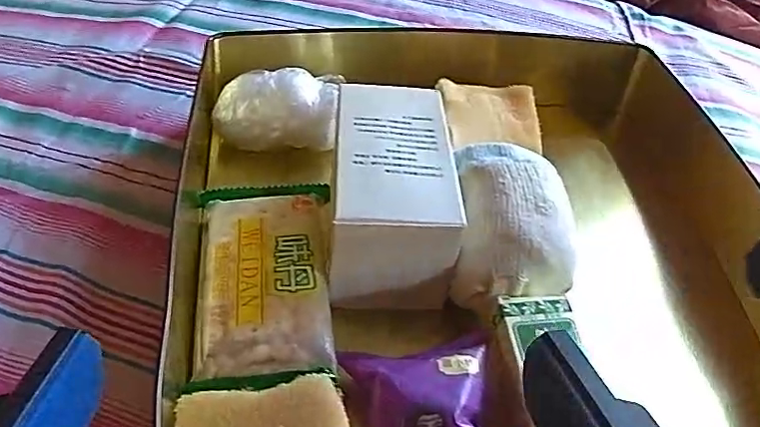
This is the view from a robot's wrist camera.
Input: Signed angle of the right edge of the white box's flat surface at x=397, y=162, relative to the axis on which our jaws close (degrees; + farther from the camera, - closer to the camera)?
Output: 2
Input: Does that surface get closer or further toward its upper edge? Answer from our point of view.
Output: further
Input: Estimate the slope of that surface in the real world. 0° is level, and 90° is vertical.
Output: 2 degrees
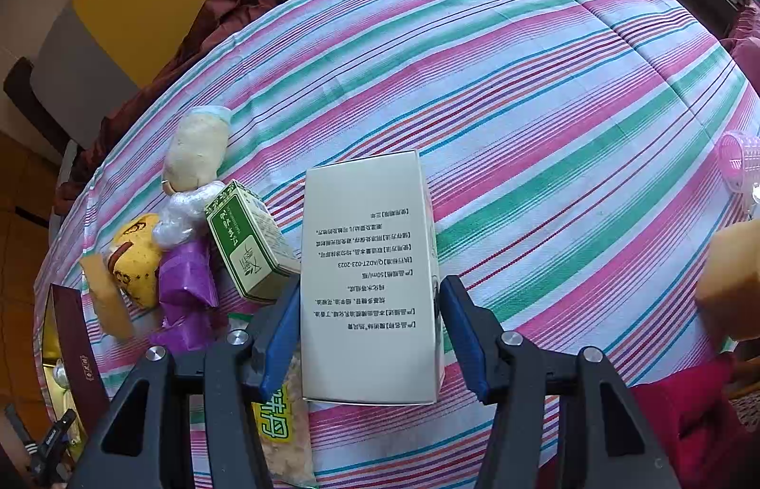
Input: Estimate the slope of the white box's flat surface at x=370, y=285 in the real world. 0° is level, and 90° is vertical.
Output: 3 degrees
